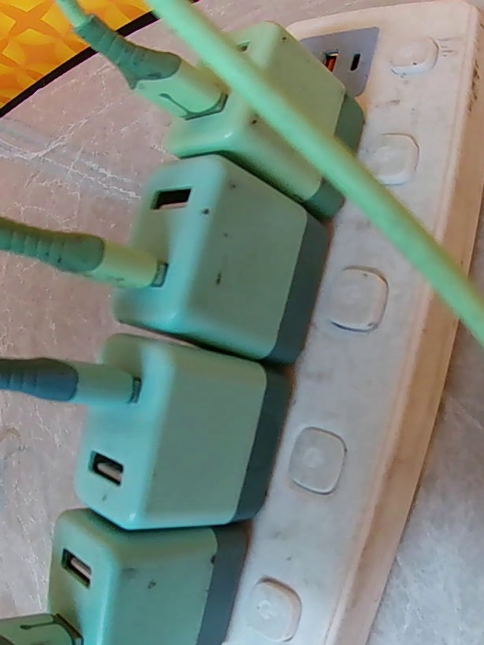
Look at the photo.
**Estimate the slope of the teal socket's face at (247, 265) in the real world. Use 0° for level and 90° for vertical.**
85 degrees

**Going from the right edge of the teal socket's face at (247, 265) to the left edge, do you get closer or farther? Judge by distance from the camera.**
closer

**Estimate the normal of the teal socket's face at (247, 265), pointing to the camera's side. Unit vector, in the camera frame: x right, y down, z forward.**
[0.69, 0.10, -0.72]

